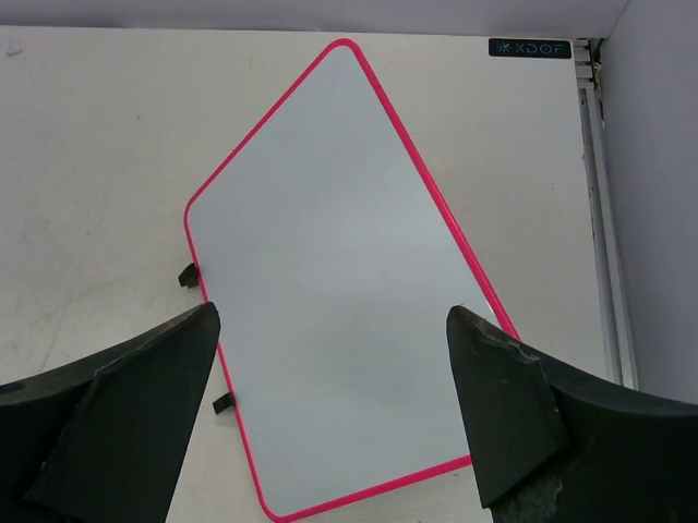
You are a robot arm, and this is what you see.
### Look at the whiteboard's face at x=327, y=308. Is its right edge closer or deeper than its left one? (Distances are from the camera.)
Closer

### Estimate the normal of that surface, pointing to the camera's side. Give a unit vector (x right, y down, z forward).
(-0.61, -0.08, -0.79)

